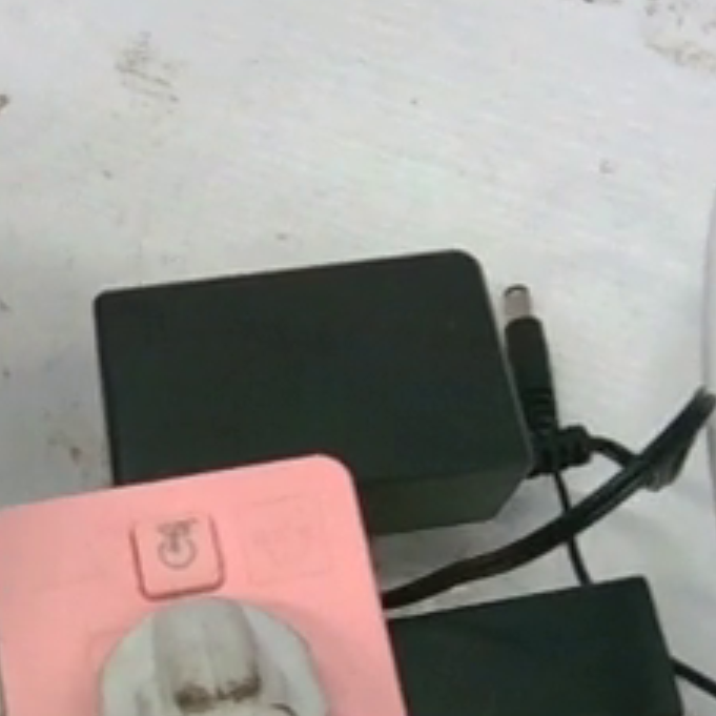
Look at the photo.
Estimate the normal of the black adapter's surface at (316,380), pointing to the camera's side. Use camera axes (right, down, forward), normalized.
[0.11, -0.50, -0.86]
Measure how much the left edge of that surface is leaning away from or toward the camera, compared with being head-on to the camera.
5° toward
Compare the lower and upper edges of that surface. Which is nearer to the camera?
lower
